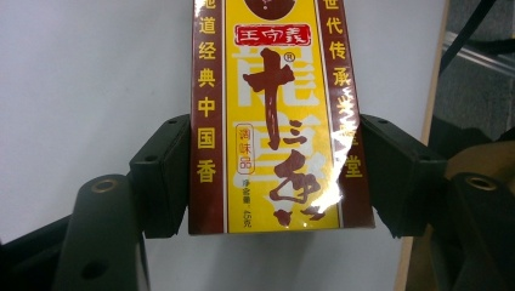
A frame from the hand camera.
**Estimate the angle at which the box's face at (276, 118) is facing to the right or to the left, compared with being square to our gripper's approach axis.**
2 deg right

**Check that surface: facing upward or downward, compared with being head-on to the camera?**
up

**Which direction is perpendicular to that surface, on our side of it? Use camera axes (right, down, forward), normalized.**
x=0.03, y=-0.30, z=-0.95

